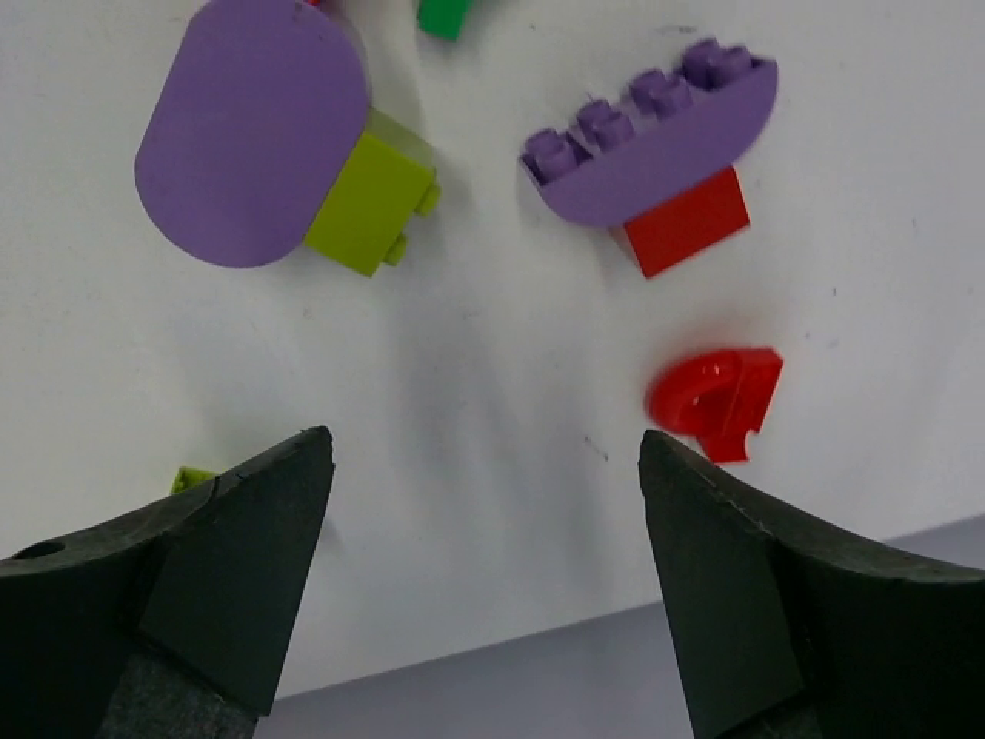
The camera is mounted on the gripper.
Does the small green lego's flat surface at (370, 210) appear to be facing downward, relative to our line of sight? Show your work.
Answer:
Normal (right, down, forward): (0.17, 0.57, -0.80)
Result: yes
